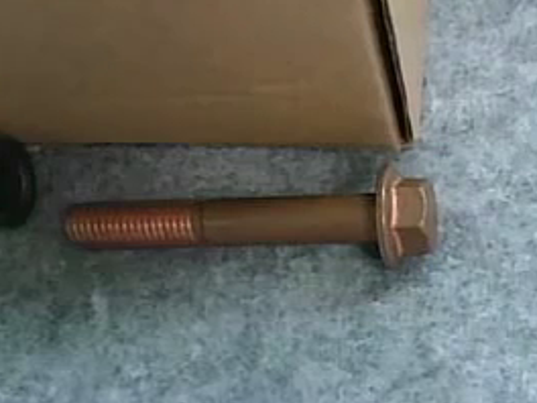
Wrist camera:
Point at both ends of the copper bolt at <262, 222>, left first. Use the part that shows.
<67, 229> and <437, 216>

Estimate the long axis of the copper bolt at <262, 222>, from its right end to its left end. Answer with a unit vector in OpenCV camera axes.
x=-0.95, y=0.06, z=0.31

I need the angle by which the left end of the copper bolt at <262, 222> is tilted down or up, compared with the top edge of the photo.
2 deg down

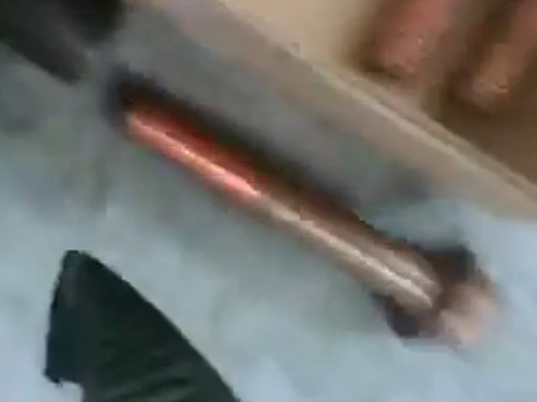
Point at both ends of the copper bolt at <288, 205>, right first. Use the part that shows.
<485, 329> and <121, 100>

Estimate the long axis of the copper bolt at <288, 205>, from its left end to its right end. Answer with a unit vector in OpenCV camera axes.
x=0.80, y=0.53, z=0.30

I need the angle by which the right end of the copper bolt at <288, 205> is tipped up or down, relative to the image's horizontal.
32 deg down

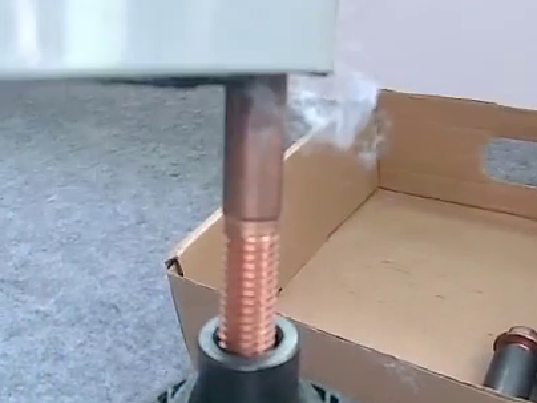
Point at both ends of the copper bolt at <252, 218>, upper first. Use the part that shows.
<256, 74> and <249, 355>

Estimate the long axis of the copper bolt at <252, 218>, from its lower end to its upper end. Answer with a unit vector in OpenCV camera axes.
x=0.04, y=-0.95, z=-0.32

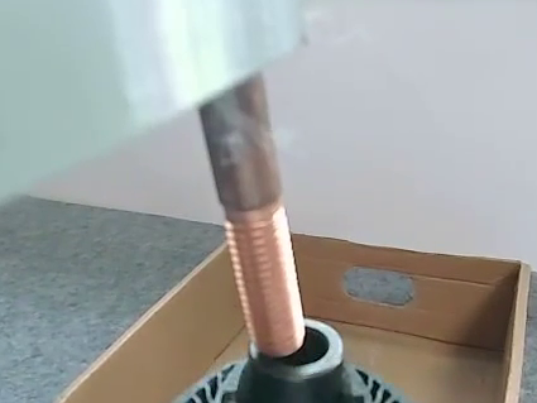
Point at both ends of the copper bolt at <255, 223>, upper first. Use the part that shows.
<227, 81> and <282, 356>

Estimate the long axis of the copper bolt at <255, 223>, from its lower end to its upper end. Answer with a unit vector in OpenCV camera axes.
x=-0.16, y=-0.91, z=-0.37

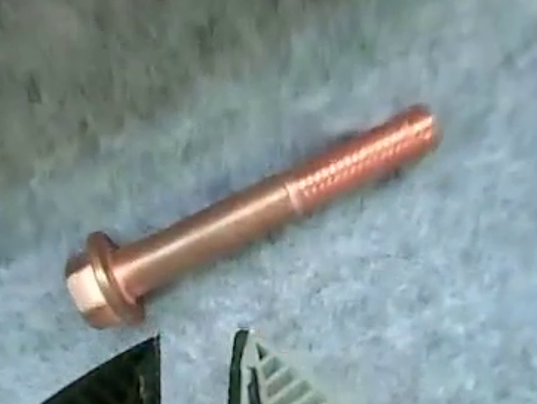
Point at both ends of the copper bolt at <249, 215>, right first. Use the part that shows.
<437, 122> and <74, 302>

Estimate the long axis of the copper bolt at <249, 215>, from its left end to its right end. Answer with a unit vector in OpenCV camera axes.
x=0.90, y=-0.44, z=-0.01

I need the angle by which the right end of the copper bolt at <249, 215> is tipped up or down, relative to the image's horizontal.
26 deg up

